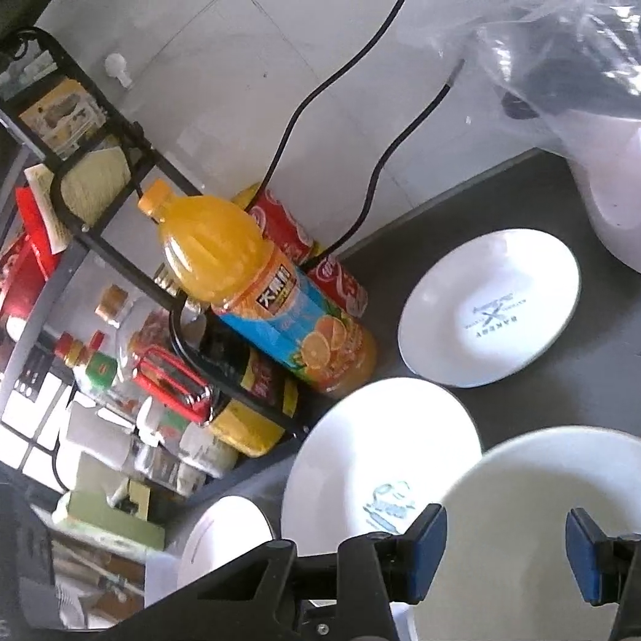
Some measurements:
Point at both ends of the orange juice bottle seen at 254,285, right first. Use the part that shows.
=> 366,380 and 148,187
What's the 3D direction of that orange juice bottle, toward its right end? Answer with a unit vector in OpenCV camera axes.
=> (0.68, 0.60, 0.42)
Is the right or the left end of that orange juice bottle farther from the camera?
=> right
